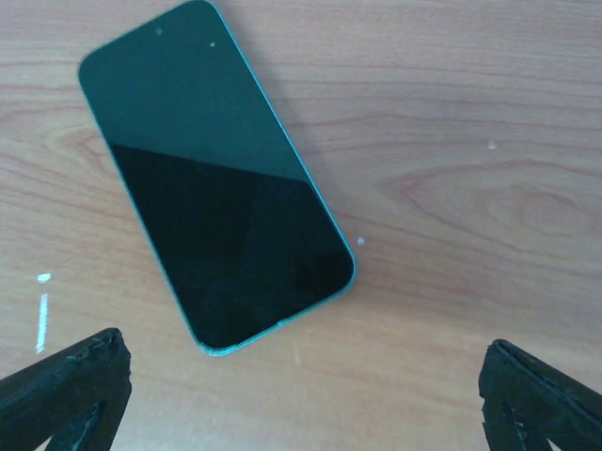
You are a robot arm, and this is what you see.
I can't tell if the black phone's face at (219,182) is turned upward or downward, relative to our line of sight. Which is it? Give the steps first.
Normal (right, down, forward): x=-0.07, y=-0.16, z=-0.98
Result: Up.

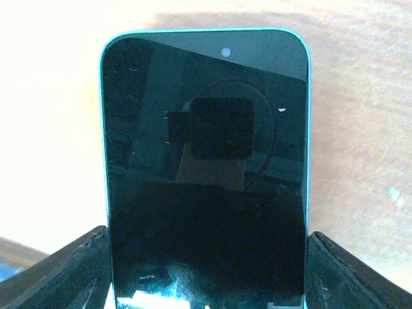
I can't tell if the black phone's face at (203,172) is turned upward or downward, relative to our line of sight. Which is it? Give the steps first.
Normal (right, down, forward): x=-0.03, y=0.10, z=-0.99
Result: Down.

